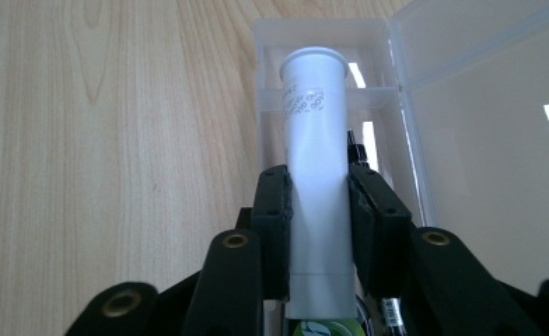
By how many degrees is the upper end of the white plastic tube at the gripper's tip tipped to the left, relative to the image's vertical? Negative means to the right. 1
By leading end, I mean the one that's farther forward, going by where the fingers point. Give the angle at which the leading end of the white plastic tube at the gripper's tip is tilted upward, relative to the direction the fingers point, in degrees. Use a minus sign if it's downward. 62
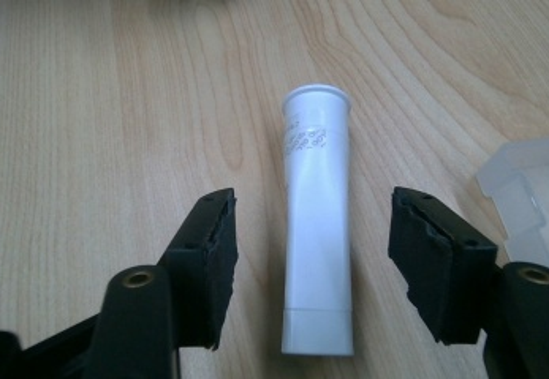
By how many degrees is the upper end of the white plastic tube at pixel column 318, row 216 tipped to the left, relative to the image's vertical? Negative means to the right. 0
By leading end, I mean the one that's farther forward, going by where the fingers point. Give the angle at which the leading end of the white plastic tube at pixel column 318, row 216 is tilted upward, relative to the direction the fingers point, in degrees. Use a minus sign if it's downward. 50
